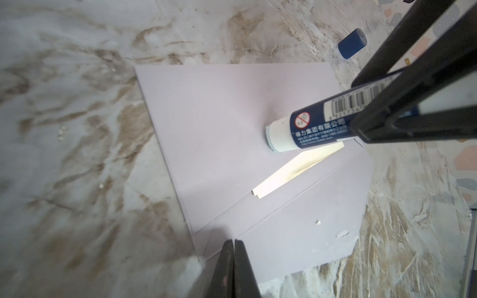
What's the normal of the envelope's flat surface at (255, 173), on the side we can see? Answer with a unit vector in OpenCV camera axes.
x=0.48, y=-0.28, z=-0.83
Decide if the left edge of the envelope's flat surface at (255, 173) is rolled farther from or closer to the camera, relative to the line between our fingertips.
closer
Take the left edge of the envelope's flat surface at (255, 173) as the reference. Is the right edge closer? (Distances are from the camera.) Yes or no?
no
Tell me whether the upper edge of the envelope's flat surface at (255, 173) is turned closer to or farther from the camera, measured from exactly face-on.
farther
